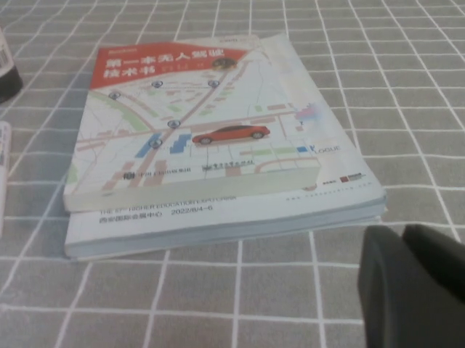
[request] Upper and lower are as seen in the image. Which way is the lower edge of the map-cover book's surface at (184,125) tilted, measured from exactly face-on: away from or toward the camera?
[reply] Toward
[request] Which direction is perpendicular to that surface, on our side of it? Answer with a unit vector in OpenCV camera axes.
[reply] x=-0.03, y=-0.77, z=-0.64
